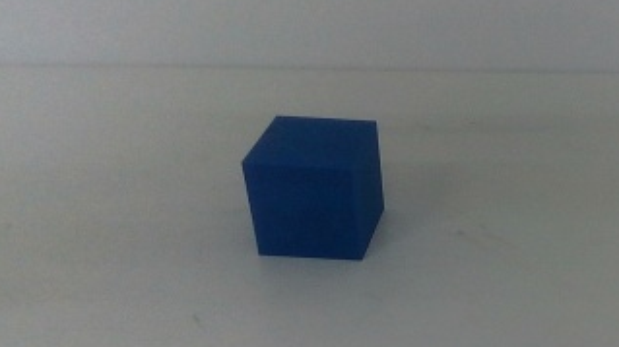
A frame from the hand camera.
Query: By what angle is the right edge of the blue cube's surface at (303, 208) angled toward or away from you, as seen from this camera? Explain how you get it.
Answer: Normal (right, down, forward): x=-0.24, y=0.57, z=-0.79
Result: toward me by 17°
